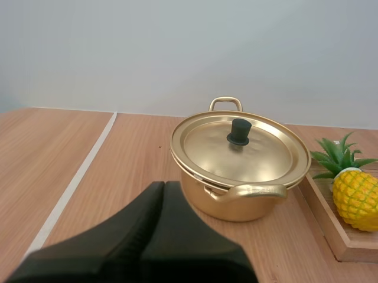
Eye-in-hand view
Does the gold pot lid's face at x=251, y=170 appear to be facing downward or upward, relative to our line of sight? Up
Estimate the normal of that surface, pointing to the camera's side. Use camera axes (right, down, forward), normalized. (0.03, -0.84, -0.54)
